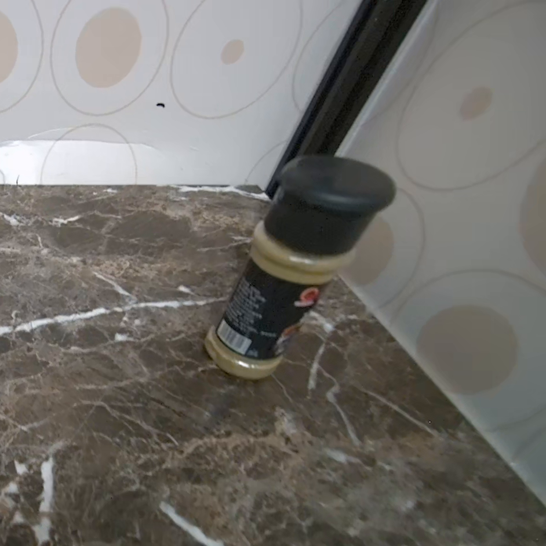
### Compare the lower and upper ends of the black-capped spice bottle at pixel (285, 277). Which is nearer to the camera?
The upper end

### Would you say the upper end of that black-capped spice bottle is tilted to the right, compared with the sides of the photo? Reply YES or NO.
YES

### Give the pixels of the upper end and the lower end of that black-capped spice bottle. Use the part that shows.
(351, 159) and (231, 373)

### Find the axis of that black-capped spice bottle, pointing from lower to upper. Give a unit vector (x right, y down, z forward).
[0.34, -0.79, -0.50]

